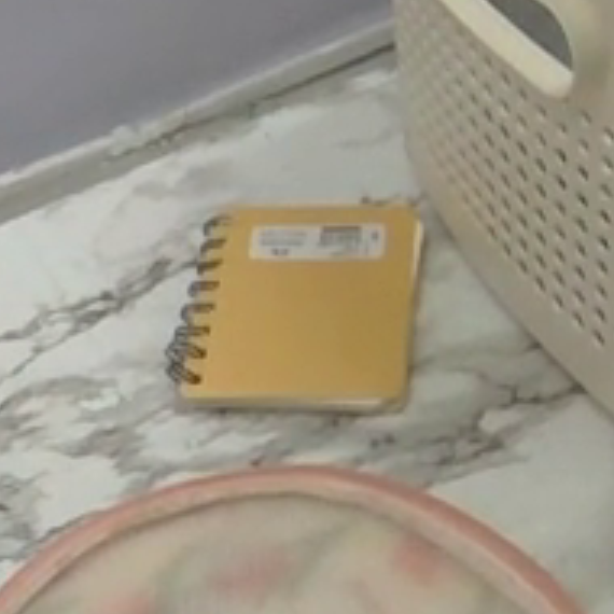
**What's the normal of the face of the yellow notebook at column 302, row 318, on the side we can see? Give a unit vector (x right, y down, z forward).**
x=-0.04, y=-0.70, z=-0.71

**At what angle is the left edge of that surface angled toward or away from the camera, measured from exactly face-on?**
away from the camera by 3 degrees

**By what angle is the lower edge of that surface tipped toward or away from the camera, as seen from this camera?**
toward the camera by 44 degrees

